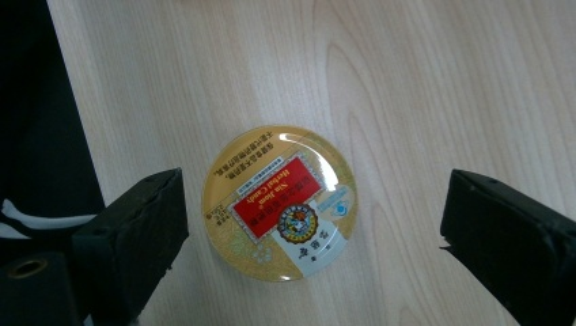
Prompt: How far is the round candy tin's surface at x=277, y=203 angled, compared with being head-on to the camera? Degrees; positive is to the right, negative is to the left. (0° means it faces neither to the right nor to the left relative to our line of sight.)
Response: 4

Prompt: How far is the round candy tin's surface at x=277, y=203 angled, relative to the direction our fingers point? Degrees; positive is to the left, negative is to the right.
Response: -6

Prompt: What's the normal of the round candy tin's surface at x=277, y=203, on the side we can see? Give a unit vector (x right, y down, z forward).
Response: x=0.10, y=-0.05, z=-0.99

